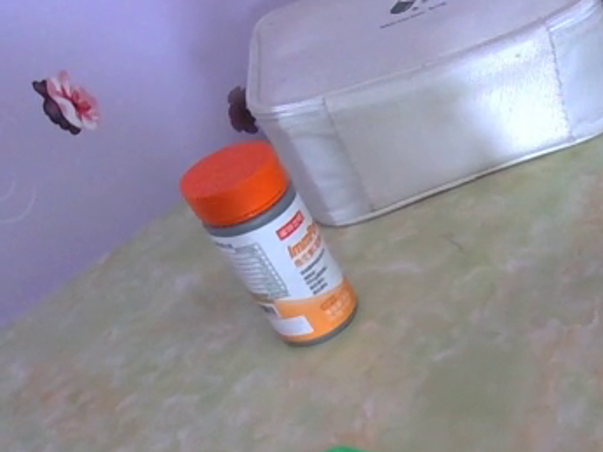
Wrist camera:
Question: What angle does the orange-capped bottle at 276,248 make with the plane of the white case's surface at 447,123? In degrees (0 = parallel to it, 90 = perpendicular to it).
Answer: 1°

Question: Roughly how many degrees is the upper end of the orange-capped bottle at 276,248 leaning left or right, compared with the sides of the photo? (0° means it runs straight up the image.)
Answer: 32° left

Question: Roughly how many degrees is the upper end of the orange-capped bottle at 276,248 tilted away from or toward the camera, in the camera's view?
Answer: 26° toward

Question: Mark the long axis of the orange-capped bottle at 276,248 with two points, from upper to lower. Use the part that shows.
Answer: 215,152 and 331,336

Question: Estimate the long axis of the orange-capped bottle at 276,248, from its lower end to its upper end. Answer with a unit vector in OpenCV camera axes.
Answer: (-0.43, -0.80, -0.42)

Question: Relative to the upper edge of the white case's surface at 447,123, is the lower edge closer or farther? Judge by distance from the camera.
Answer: Farther

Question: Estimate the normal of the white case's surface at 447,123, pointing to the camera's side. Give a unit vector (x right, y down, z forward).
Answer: (0.01, 0.47, -0.88)

